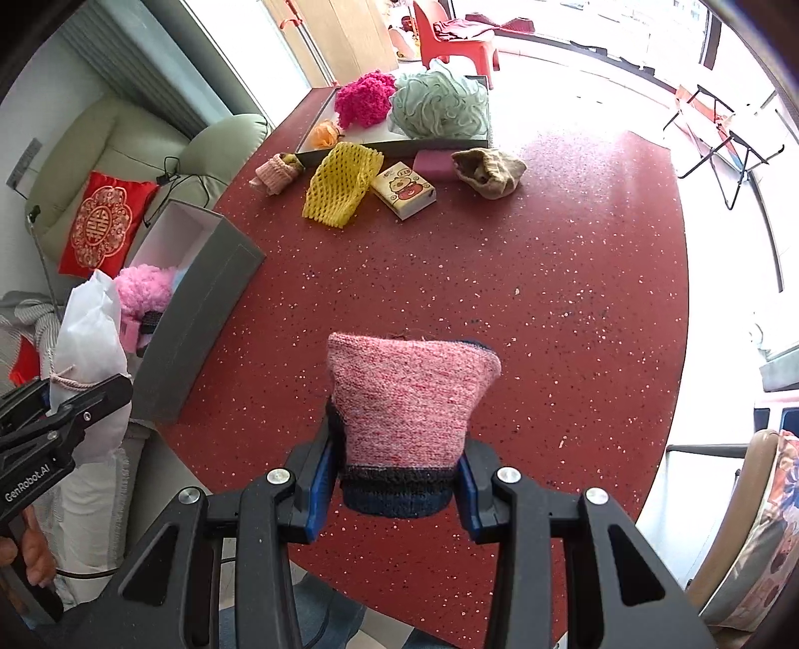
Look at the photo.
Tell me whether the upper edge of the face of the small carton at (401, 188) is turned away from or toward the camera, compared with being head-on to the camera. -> Away from the camera
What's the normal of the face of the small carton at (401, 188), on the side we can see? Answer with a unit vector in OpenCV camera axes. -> x=-0.24, y=-0.34, z=-0.91
